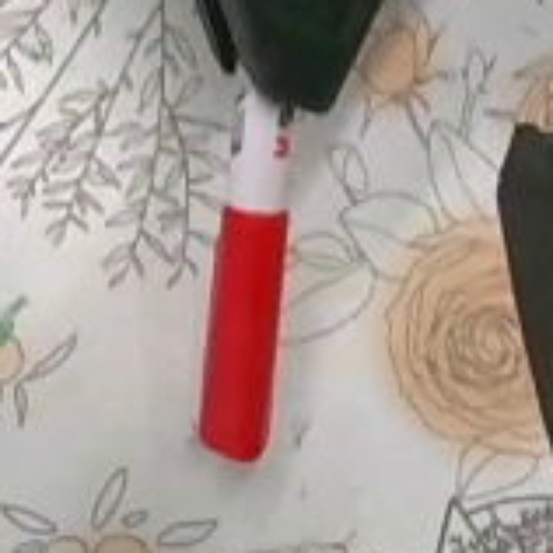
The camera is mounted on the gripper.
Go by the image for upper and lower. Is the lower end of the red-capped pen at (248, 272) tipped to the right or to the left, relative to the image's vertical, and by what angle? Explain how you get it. Ends: lower (231, 459); upper (264, 93)
Result: 5 degrees to the left
